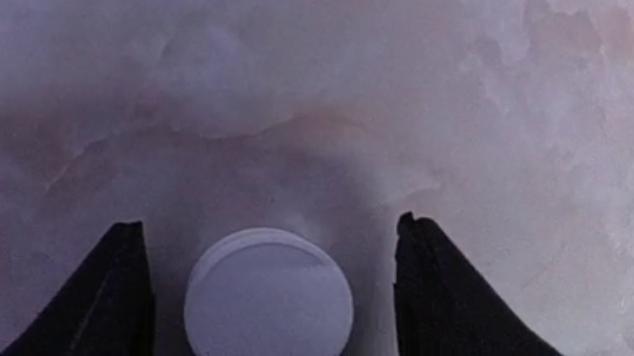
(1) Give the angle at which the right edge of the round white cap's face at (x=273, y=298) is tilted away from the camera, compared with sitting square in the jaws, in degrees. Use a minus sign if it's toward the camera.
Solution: 5
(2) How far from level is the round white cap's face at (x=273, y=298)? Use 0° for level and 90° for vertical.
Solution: 2°.
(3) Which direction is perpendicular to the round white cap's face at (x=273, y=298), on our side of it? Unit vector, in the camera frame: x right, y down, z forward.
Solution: (0.16, -0.06, -0.98)
